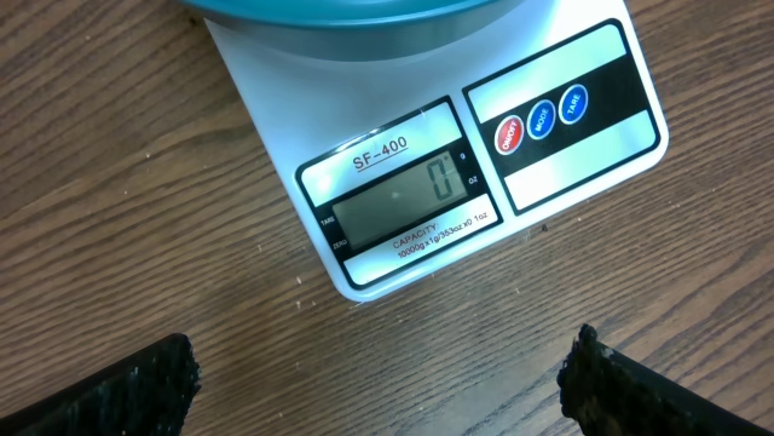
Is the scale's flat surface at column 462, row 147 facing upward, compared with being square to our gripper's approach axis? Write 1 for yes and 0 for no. 1
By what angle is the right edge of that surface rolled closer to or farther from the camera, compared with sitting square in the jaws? farther from the camera by 3 deg
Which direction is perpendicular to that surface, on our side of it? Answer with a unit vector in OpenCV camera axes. (0.04, 0.11, -0.99)
